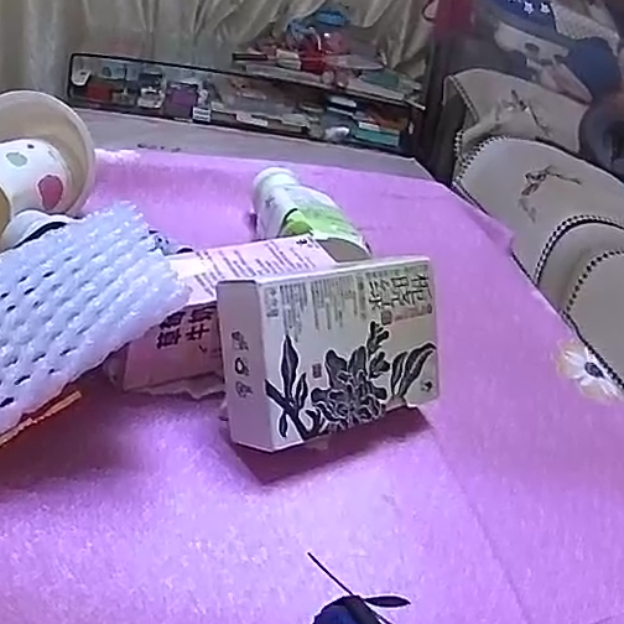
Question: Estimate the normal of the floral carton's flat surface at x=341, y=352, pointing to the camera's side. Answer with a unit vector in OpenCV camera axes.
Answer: x=0.67, y=0.03, z=-0.74

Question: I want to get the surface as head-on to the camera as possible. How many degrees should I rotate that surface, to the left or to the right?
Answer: Turn it 45° left

